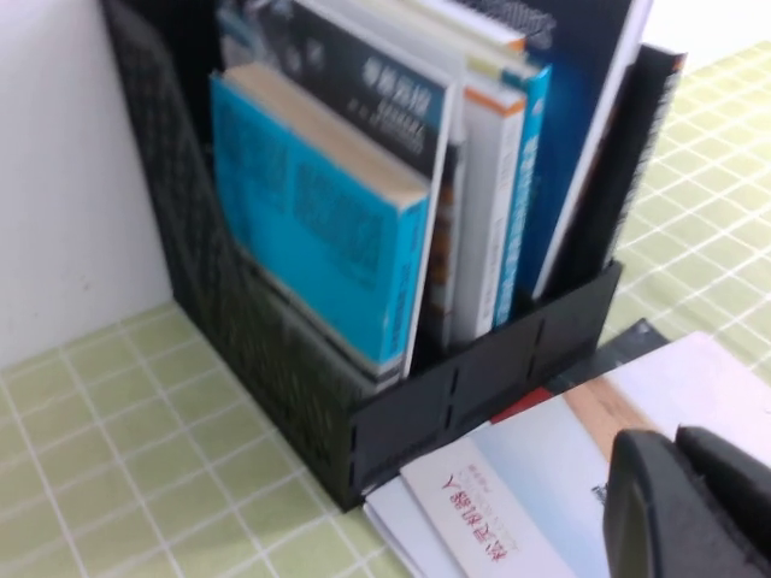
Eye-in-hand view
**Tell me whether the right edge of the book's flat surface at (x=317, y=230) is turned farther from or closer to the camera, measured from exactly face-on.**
Closer to the camera.

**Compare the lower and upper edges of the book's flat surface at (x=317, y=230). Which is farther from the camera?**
The lower edge.

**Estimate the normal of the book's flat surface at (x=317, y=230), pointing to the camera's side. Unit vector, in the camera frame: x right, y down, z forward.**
x=-0.76, y=0.35, z=-0.55

